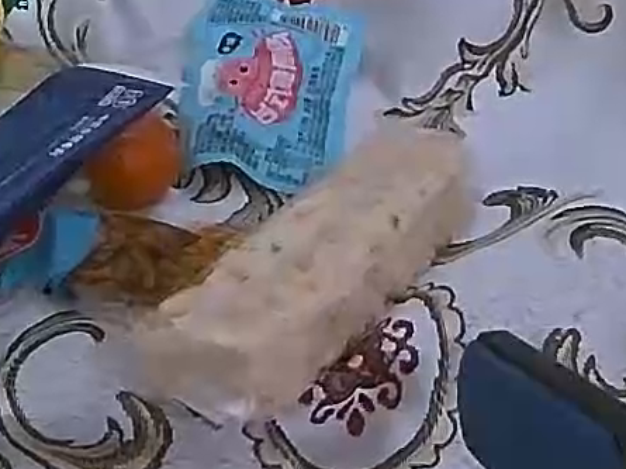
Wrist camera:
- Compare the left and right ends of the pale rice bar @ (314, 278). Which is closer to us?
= Left
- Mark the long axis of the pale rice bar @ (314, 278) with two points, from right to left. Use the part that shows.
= (466, 136) and (157, 415)
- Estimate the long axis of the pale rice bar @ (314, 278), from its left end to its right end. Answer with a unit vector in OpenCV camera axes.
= [0.55, -0.47, 0.69]
